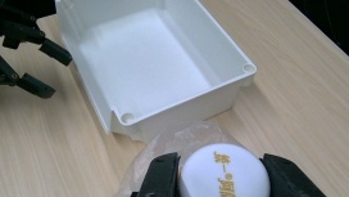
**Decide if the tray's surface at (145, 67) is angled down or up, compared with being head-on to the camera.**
up

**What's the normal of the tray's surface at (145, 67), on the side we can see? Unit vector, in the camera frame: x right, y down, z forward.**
x=-0.03, y=-0.63, z=-0.78

